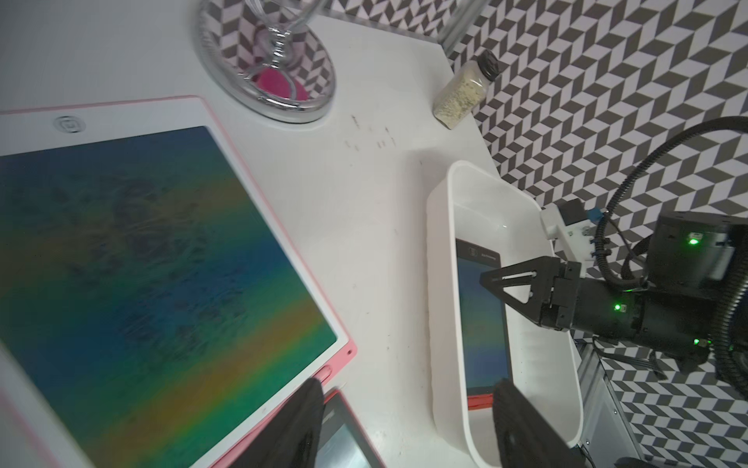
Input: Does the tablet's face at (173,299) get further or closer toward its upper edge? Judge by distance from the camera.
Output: Further
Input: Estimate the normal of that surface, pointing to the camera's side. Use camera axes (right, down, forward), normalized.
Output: (0.52, -0.32, -0.79)
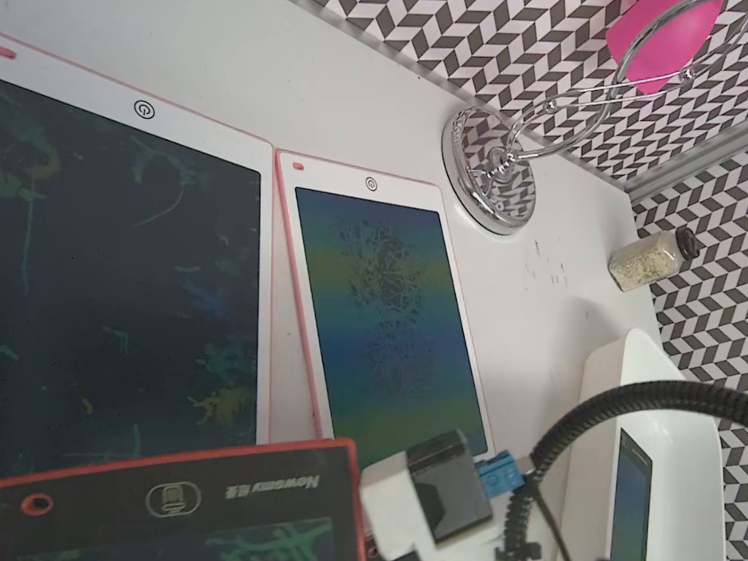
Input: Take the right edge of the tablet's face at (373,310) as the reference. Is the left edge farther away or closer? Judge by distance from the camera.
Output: Closer
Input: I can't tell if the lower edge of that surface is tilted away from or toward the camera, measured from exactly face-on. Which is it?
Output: Toward
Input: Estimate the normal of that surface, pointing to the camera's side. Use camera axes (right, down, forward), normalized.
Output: (0.61, -0.31, -0.73)
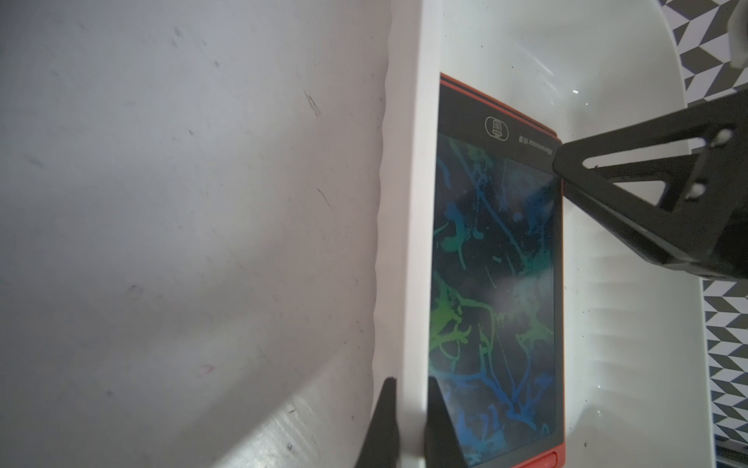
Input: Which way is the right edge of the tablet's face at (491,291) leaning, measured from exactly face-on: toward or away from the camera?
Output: Away
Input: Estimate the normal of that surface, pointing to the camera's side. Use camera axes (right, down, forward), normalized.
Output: (0.35, -0.06, -0.93)
